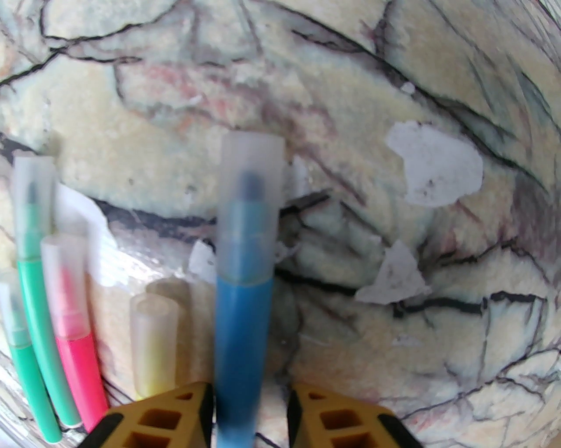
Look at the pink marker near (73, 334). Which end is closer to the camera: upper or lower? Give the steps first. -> Ends: upper (62, 233); lower (101, 430)
Axis, lower to upper (right, down, forward): (0.11, -0.98, -0.15)
Result: The upper end
